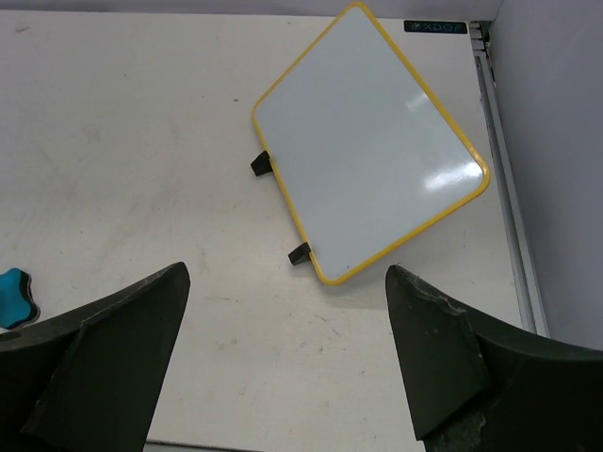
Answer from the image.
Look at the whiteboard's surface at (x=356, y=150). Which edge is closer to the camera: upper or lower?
the lower edge

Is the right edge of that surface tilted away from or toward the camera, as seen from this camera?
toward the camera

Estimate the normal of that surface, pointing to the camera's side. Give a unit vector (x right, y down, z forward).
(-0.63, -0.13, -0.76)

